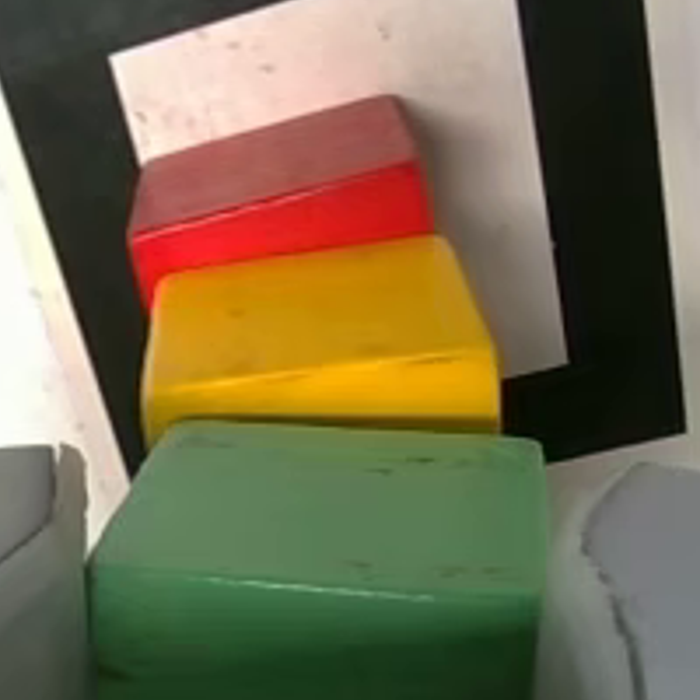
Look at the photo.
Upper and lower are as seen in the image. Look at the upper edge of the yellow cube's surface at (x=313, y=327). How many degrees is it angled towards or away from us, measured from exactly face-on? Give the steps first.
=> Normal (right, down, forward): [-0.11, -0.90, -0.43]
Result: 66° away from us.
